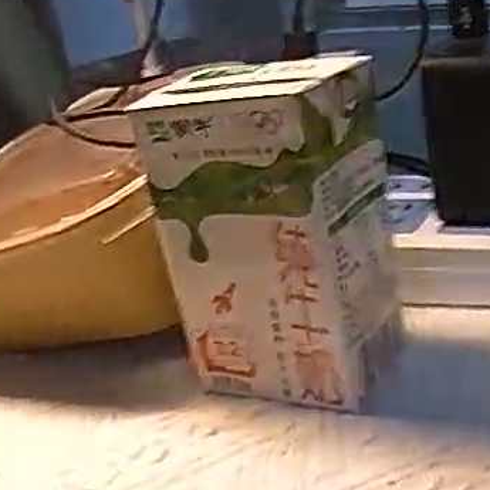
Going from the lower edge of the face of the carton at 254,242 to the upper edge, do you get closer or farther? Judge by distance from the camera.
Closer
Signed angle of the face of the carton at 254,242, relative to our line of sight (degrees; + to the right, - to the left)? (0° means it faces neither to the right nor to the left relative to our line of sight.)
-37
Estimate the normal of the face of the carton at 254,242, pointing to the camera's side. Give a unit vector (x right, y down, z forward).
x=-0.55, y=0.41, z=-0.73
